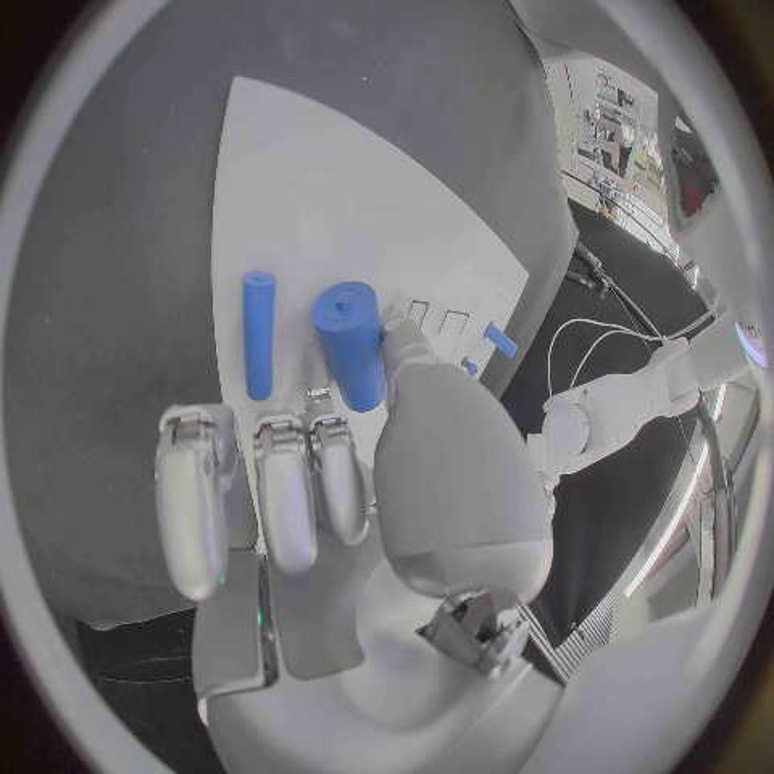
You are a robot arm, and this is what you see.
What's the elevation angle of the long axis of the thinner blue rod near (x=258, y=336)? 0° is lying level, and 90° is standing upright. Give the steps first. Ends: upper (x=261, y=273); lower (x=260, y=399)
Axis, lower to upper (right, down, forward): x=0.32, y=-0.77, z=-0.56
Up: x=0.61, y=0.58, z=-0.54
Result: 3 degrees
